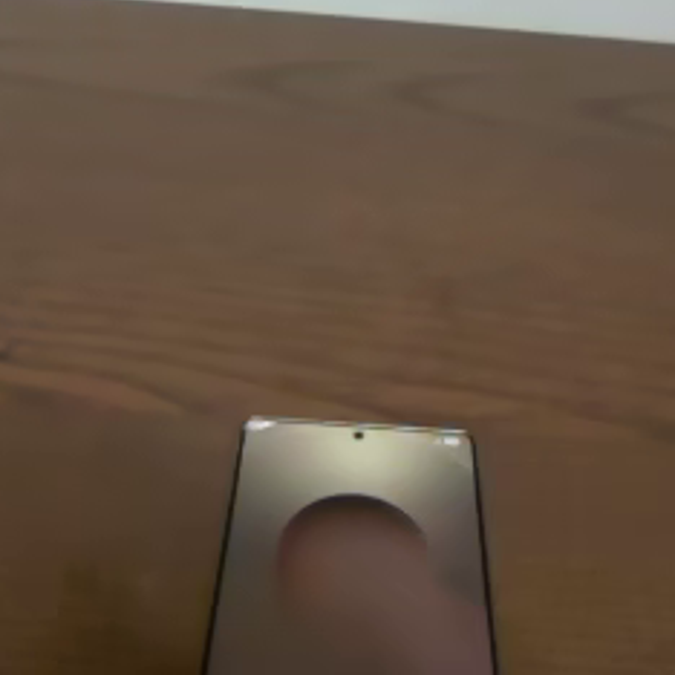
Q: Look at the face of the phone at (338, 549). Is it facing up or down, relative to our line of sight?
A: Up.
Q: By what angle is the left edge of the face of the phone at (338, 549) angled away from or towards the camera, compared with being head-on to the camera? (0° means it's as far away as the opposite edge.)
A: Towards by 2 degrees.
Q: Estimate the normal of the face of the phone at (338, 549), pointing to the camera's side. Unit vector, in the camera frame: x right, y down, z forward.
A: x=0.03, y=-0.70, z=-0.71
